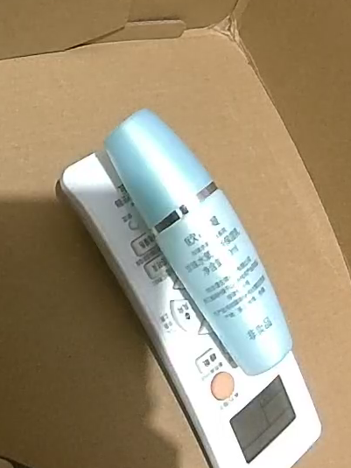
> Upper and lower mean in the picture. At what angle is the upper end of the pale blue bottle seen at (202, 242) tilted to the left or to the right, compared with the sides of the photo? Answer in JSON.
{"direction": "left", "degrees": 30}
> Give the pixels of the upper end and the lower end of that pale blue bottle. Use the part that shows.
(123, 121) and (268, 369)
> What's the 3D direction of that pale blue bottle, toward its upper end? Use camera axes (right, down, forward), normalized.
[-0.55, -0.84, 0.02]
